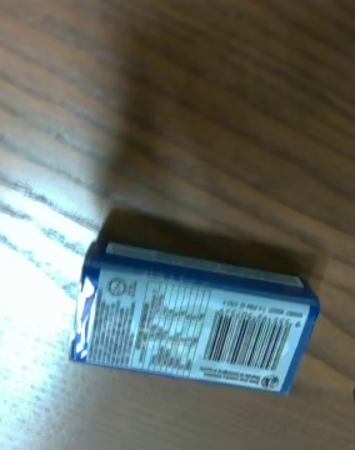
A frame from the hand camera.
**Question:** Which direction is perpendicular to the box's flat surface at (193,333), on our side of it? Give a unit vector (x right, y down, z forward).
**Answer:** [0.02, 0.32, -0.95]

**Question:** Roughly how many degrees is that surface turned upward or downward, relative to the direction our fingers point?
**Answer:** up by 7 degrees

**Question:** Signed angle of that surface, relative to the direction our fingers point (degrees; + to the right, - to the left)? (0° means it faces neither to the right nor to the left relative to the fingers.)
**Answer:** 0

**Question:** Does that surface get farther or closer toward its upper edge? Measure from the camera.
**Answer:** closer

